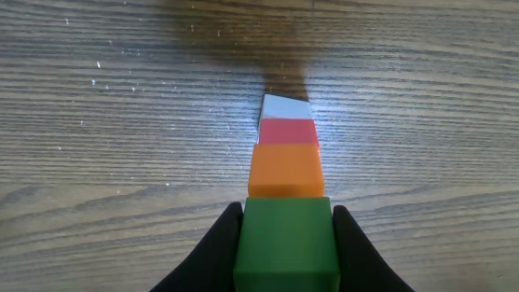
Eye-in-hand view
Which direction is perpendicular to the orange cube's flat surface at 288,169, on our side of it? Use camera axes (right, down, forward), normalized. x=-0.05, y=-0.79, z=-0.61
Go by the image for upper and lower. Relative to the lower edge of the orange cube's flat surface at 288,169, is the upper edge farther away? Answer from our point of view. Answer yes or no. yes
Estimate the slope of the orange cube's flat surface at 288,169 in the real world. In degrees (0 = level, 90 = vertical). 83°
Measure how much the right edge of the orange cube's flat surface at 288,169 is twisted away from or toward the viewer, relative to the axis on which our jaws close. 0°
